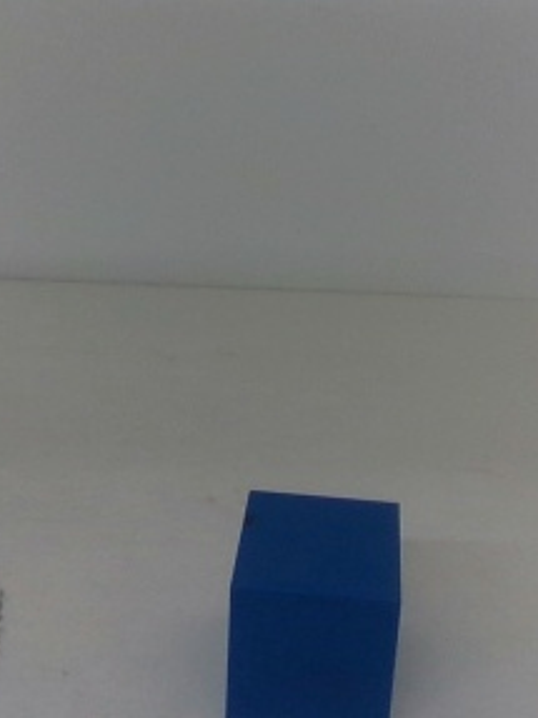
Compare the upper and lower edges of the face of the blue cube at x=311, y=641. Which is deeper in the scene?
the lower edge
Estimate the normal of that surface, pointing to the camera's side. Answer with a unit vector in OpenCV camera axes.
(-0.10, 0.46, -0.88)
